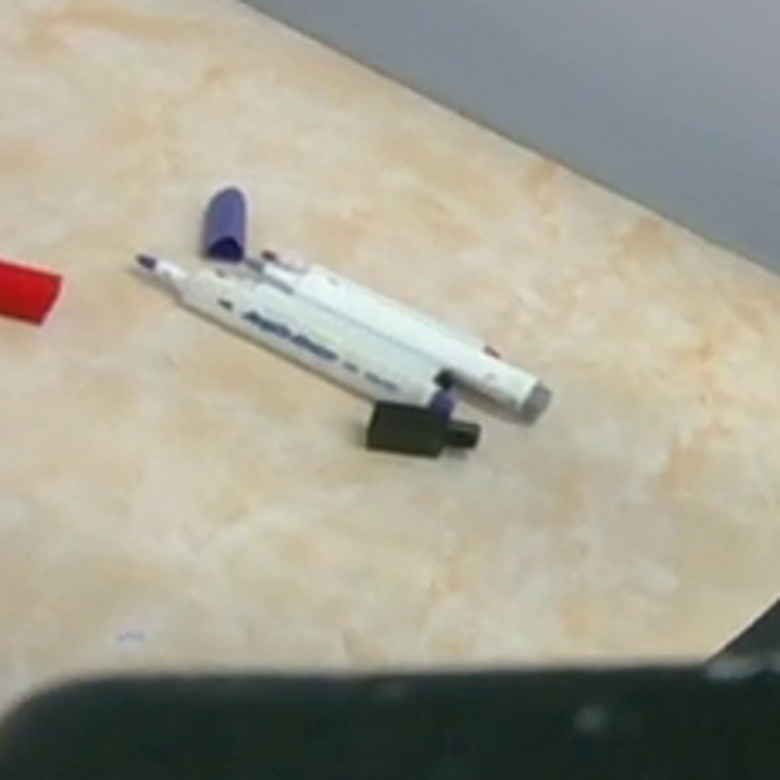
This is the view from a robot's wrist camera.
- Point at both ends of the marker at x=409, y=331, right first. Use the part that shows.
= x=548, y=403 and x=261, y=255
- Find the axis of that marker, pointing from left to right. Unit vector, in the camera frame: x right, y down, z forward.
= [0.84, 0.48, -0.25]
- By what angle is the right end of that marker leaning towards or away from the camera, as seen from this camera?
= Towards by 15°.
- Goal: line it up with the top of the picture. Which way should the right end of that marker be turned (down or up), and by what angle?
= Turn it up by 27°.
